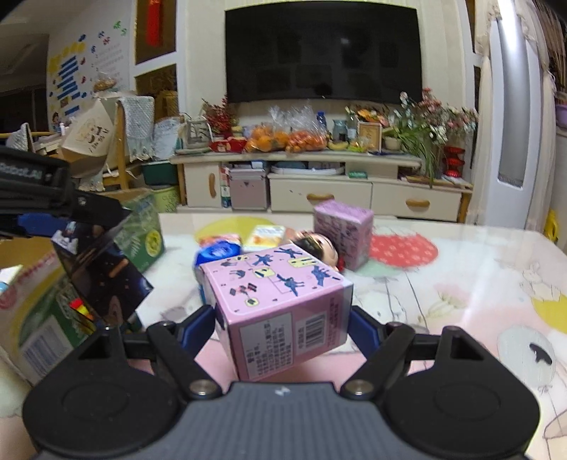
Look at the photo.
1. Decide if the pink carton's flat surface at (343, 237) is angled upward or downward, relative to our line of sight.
Down.
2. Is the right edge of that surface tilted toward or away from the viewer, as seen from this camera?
Toward.
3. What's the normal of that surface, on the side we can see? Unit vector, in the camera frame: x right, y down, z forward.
(-0.51, 0.36, -0.78)
